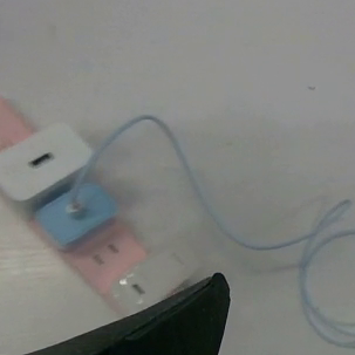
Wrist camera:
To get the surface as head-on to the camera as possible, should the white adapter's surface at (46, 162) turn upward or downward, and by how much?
turn it downward by 20 degrees

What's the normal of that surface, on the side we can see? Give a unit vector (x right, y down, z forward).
[0.13, -0.32, -0.94]

